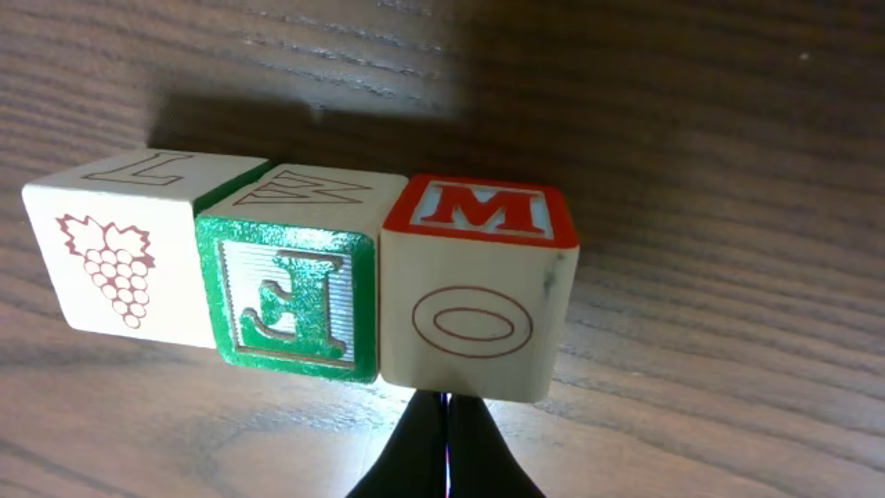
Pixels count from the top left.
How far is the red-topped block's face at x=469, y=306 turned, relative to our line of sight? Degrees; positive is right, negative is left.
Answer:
-1
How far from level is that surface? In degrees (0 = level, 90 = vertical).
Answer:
4°
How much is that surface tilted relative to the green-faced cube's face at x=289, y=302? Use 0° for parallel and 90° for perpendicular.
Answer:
1°
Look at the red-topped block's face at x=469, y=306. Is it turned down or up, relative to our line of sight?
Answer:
Down
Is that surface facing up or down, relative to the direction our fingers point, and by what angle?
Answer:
2° up
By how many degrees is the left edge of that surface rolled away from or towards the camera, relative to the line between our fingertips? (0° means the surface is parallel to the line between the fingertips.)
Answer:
4° away
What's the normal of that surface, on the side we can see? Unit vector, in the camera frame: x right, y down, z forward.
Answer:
[-0.07, 0.39, -0.92]
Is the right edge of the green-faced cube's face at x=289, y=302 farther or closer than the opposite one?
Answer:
Closer
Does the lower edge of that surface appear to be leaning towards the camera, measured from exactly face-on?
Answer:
Nope
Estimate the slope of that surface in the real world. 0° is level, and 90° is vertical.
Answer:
3°
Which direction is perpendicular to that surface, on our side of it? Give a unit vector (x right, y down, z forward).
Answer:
[-0.09, 0.39, -0.92]
